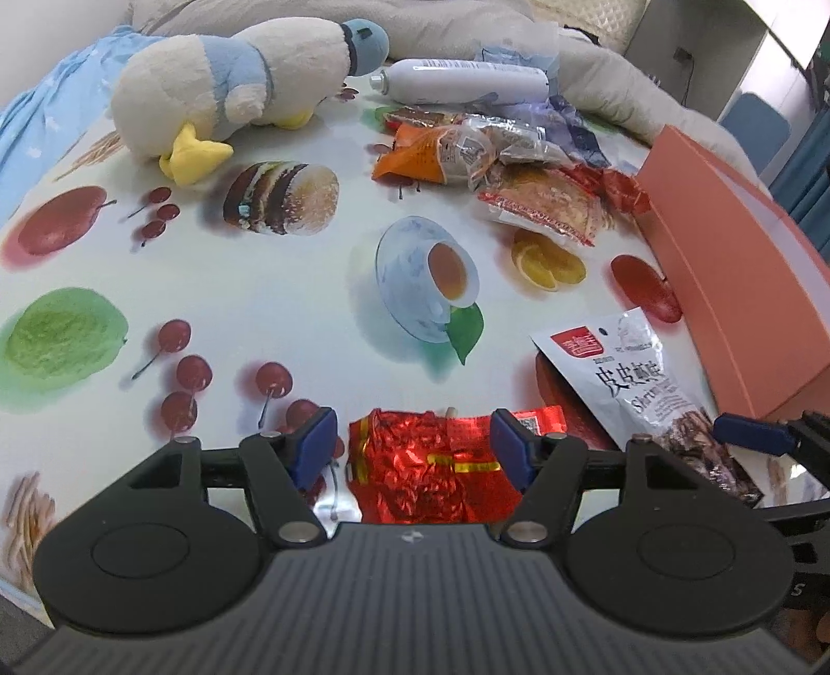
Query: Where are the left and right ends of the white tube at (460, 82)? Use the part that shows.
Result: (370, 84) and (549, 88)
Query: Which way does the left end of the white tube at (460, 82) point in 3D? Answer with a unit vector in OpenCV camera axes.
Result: (-0.96, 0.19, -0.21)
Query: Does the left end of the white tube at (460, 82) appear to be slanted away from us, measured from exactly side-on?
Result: No
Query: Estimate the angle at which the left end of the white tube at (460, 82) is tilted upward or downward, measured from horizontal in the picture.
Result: Upward by 1°
